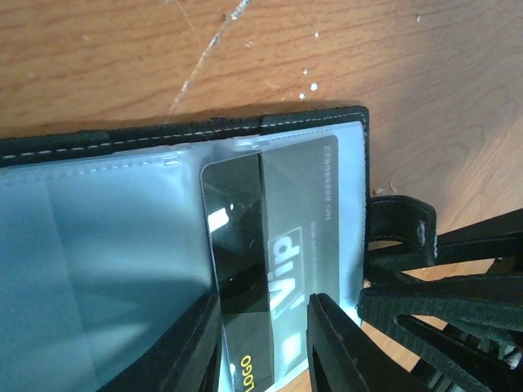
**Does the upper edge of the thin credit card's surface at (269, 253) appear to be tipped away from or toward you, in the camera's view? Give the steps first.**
Normal (right, down, forward): x=0.62, y=0.18, z=-0.77
Result: toward

